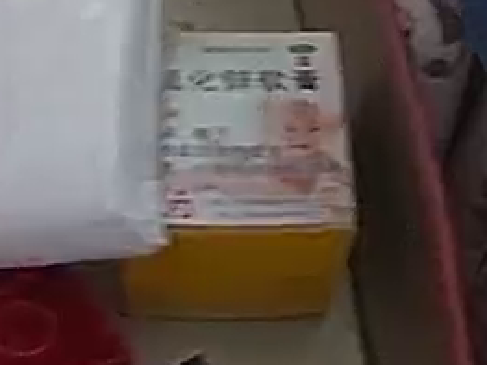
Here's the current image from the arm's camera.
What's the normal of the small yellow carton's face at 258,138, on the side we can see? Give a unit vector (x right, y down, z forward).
[0.10, -0.51, -0.86]

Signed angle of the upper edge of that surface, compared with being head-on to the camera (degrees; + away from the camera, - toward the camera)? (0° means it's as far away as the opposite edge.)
33

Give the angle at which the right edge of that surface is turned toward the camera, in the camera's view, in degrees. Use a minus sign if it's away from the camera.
-7

